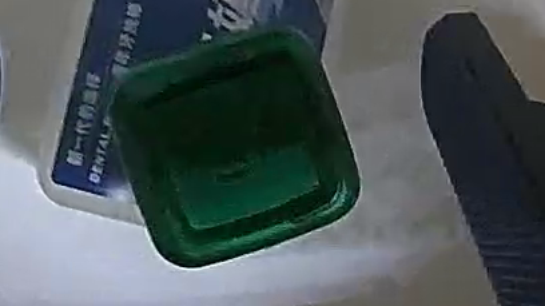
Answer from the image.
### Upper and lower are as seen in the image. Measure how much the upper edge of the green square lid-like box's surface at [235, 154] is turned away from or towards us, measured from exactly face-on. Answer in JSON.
{"direction": "towards", "degrees": 6}

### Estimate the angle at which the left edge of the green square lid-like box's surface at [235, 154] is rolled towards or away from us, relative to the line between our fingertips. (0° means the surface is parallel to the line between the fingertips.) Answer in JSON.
{"direction": "away", "degrees": 1}

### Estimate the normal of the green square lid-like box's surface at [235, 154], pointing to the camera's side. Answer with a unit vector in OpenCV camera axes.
(0.08, 0.10, -0.99)

